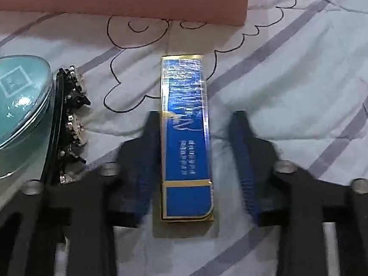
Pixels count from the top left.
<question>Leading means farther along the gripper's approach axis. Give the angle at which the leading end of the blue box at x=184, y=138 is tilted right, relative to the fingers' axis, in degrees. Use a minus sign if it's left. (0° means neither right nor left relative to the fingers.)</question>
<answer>-5</answer>
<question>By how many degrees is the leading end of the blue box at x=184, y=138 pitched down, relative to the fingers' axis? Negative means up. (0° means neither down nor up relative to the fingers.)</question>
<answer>-34</answer>
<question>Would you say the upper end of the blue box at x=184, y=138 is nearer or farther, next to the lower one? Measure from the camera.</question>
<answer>farther</answer>
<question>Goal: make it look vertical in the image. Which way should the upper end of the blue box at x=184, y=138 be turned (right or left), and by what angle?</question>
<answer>turn it 3 deg right</answer>
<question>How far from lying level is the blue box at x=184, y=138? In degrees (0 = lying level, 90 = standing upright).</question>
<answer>0 deg</answer>
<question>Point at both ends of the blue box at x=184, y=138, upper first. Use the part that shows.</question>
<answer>x=179, y=55 and x=189, y=220</answer>
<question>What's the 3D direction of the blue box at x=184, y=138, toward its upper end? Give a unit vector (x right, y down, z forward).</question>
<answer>[-0.05, -0.92, 0.39]</answer>
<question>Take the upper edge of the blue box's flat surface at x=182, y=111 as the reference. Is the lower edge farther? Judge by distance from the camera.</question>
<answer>no</answer>
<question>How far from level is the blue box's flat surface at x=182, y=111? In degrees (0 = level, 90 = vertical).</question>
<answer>3 deg</answer>
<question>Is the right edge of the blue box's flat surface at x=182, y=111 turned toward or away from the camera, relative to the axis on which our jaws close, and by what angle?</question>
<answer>0 deg</answer>
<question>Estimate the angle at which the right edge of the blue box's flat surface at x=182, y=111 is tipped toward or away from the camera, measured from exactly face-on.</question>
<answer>2 deg toward</answer>
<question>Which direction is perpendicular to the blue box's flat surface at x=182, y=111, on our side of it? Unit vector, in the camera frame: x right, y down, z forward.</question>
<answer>[-0.02, -0.41, -0.91]</answer>
